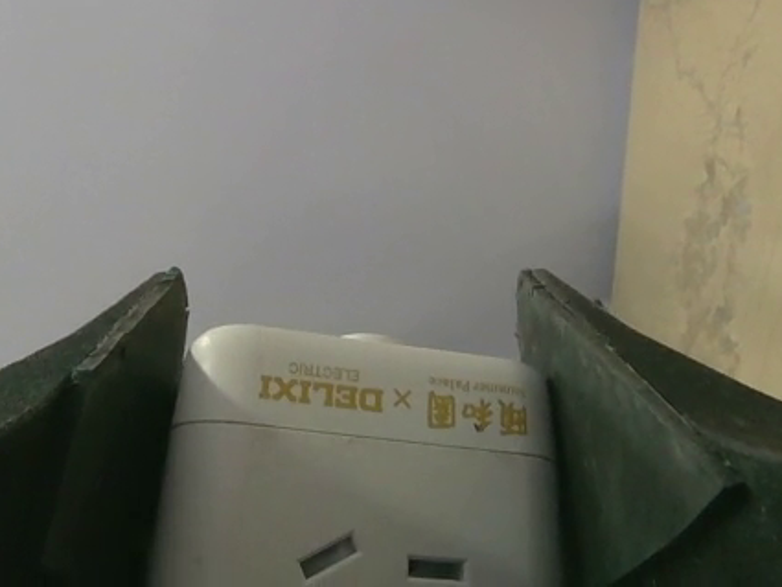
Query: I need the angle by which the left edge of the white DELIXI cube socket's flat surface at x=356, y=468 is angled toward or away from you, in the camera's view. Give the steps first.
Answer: Normal (right, down, forward): (0.18, -0.26, -0.95)
Result: toward me by 8°
